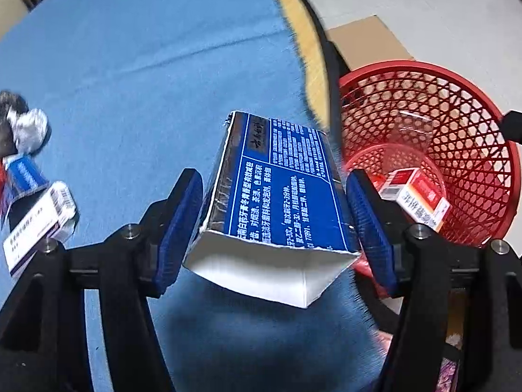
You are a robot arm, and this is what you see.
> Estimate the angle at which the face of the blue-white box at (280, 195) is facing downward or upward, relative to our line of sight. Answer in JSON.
{"direction": "up", "degrees": 44}
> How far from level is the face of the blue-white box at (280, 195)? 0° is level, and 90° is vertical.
36°.
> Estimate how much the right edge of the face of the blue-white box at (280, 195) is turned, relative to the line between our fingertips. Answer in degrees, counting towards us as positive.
-13
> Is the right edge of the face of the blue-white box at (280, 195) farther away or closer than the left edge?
Farther away.
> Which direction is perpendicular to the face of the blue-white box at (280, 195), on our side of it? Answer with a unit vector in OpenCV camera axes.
x=0.21, y=-0.67, z=-0.71
